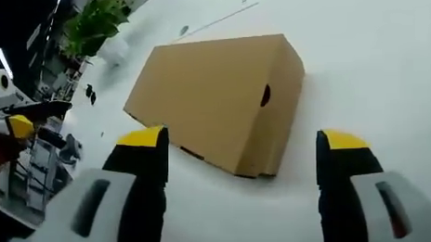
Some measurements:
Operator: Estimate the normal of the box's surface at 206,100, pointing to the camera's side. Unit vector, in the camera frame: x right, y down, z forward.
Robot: (-0.61, -0.31, -0.73)
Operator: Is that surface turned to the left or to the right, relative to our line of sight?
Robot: left
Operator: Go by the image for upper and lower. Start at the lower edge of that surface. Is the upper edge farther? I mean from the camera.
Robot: yes
